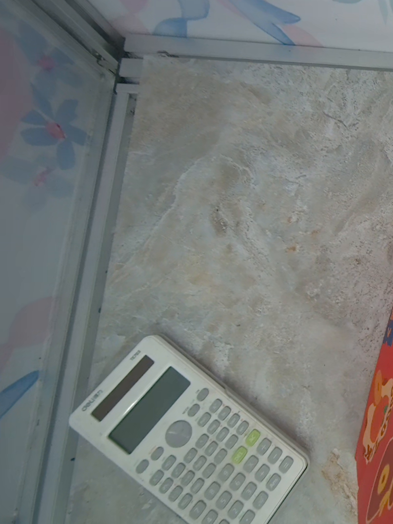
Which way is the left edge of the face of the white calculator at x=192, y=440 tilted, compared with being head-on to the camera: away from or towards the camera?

away from the camera

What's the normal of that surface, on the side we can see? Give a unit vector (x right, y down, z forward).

x=-0.46, y=-0.20, z=-0.86

